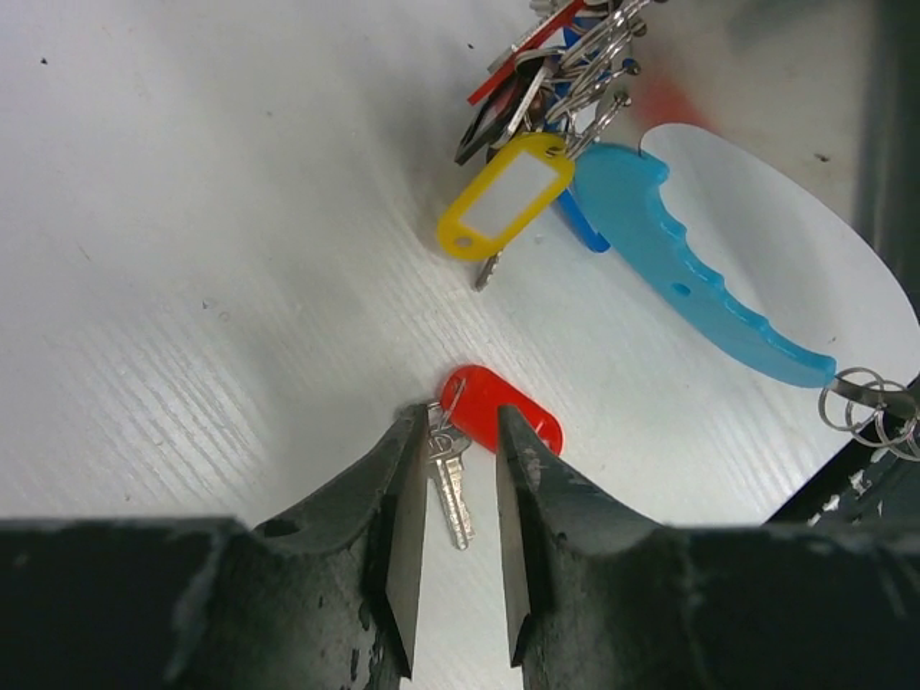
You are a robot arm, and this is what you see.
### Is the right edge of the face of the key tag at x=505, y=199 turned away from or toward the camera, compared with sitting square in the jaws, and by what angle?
toward the camera by 2°

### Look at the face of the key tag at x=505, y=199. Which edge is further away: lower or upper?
the lower edge

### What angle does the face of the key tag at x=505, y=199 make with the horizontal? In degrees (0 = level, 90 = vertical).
51°

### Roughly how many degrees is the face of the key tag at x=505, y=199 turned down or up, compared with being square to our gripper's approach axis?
down by 2°

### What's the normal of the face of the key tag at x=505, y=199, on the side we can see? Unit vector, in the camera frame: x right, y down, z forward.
[-0.03, 0.79, -0.61]

